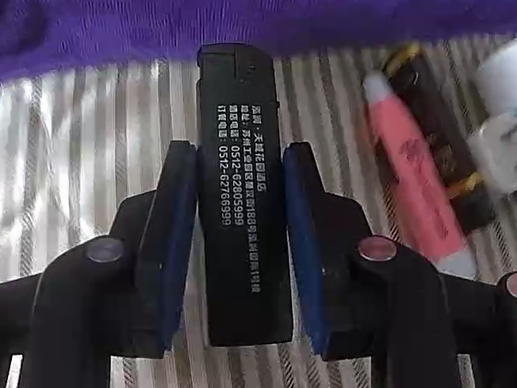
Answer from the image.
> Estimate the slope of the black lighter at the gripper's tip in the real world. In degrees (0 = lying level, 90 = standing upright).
1°
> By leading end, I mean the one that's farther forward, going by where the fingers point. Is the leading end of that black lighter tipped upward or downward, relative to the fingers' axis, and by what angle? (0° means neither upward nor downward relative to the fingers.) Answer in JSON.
{"direction": "up", "degrees": 43}
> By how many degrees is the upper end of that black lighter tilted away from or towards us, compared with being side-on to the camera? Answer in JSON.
{"direction": "away", "degrees": 14}
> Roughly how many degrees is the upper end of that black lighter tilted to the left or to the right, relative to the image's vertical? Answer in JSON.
{"direction": "left", "degrees": 4}
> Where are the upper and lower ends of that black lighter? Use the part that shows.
<230, 43> and <251, 346>
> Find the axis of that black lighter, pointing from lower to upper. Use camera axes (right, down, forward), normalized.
x=-0.08, y=-0.97, z=0.22
